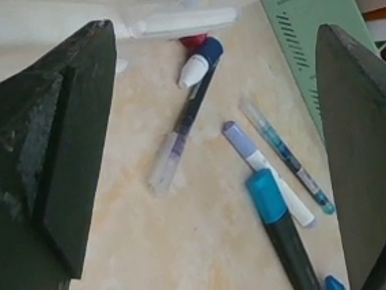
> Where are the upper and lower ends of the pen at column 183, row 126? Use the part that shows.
column 212, row 63 and column 152, row 193
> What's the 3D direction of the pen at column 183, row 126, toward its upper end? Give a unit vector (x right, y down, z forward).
x=0.32, y=-0.72, z=0.62
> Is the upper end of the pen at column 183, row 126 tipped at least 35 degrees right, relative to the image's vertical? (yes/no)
no
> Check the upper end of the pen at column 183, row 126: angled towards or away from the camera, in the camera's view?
away
